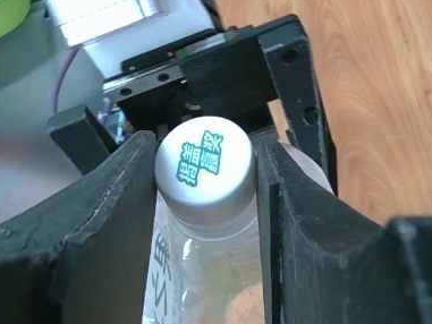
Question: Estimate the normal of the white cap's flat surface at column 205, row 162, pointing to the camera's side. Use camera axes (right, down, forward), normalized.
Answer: x=-0.14, y=-0.29, z=-0.95

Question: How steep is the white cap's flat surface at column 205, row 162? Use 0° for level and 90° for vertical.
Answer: 15°.

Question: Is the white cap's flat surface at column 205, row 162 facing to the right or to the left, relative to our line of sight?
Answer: To the left.

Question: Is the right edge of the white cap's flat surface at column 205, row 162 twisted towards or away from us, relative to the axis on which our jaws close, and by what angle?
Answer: Towards us by 6°.

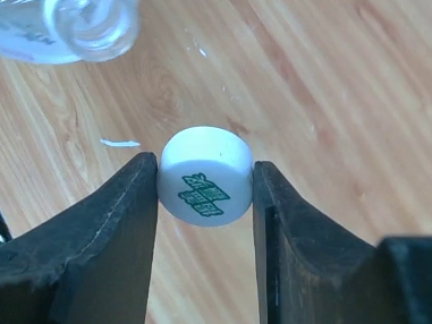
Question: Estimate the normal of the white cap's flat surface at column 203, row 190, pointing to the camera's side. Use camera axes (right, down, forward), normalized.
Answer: x=-0.04, y=0.62, z=-0.79

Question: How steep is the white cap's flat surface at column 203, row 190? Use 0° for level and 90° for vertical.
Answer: 47°.

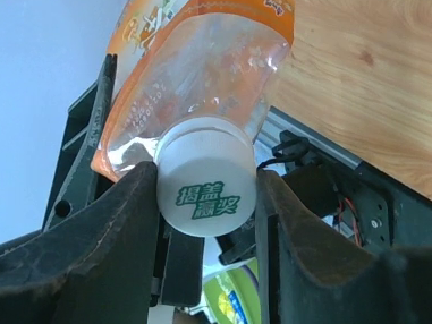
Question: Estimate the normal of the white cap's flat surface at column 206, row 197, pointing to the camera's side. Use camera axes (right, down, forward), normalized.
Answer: x=0.12, y=0.44, z=-0.89

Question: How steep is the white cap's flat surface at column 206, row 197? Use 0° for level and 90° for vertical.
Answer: 73°.

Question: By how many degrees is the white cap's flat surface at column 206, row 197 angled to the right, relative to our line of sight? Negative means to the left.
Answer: 7

